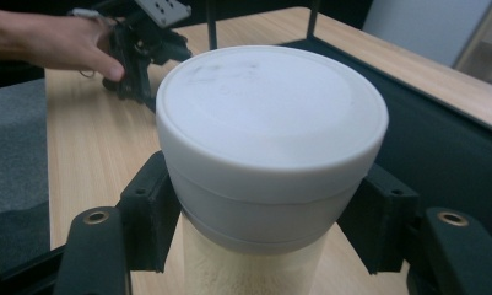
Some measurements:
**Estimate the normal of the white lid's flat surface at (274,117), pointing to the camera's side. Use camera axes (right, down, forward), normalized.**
x=0.06, y=-0.68, z=-0.73

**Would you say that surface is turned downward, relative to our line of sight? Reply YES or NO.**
NO

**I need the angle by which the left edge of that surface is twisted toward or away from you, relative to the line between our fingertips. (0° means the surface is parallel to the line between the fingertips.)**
1° toward me.

